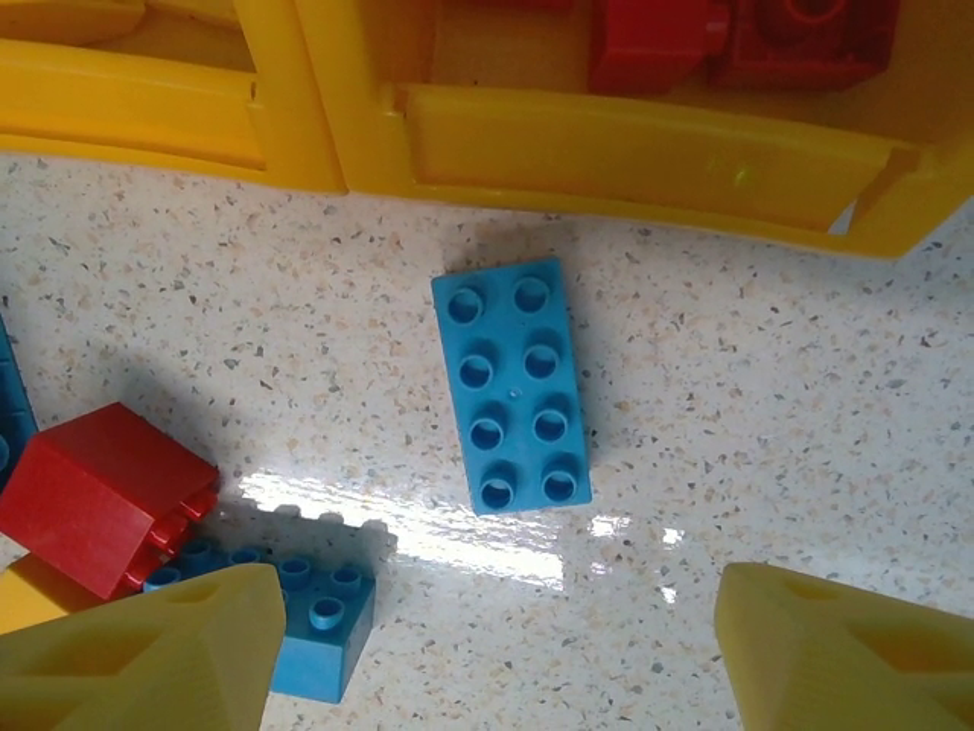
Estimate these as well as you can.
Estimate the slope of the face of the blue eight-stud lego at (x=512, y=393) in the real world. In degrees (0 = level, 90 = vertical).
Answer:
2°.
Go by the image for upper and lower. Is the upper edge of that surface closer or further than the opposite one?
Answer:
Closer.
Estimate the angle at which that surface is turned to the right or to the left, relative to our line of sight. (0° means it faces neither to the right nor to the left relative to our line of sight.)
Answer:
2° to the left.
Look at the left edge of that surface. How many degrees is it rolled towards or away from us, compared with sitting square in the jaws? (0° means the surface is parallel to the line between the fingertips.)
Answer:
4° away from us.
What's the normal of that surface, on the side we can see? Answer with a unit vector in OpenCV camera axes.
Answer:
[-0.08, 0.19, -0.98]
